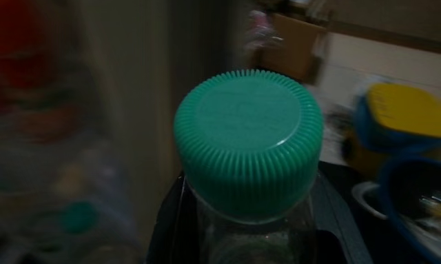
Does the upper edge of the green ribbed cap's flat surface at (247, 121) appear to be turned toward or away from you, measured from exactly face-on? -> Away.
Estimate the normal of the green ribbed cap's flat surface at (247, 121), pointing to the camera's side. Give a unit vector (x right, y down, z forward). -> x=-0.07, y=-0.60, z=-0.80
